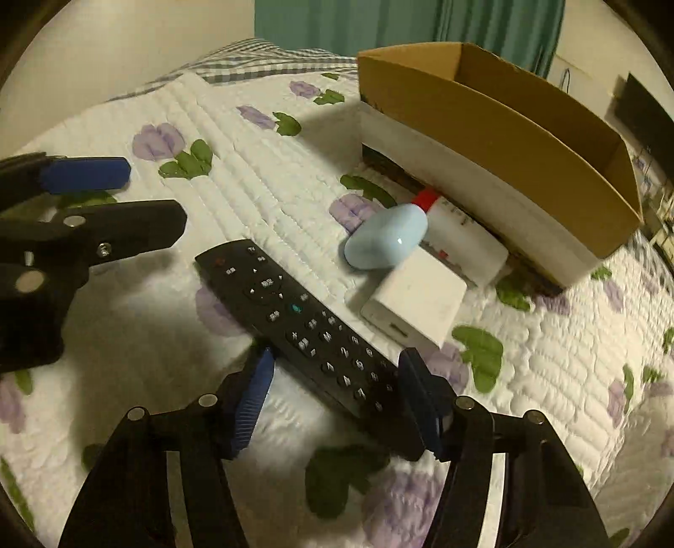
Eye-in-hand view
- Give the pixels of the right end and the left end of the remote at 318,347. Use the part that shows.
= 431,444 and 213,240
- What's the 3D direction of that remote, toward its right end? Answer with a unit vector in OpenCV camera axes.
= [0.73, 0.63, -0.27]
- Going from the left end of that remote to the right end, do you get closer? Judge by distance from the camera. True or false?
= True.
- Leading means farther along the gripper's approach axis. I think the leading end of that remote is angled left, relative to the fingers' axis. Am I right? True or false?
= True.
